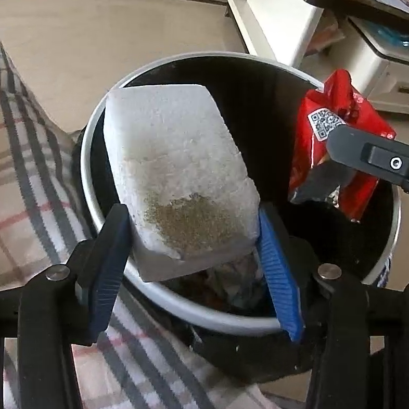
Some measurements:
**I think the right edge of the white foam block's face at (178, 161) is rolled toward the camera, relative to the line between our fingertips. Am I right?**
no

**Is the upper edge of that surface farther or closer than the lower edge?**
farther

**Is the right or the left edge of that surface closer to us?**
left

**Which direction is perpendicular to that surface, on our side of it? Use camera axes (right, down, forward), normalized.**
x=0.29, y=-0.48, z=-0.83

